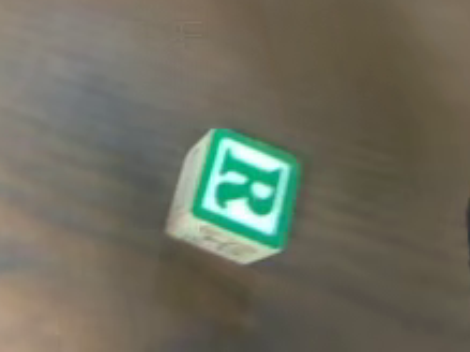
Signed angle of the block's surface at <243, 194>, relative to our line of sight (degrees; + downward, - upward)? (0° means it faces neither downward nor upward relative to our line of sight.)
-12
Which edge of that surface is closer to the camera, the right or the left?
Left.
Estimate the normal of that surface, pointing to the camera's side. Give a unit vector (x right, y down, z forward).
(0.33, -0.22, -0.92)
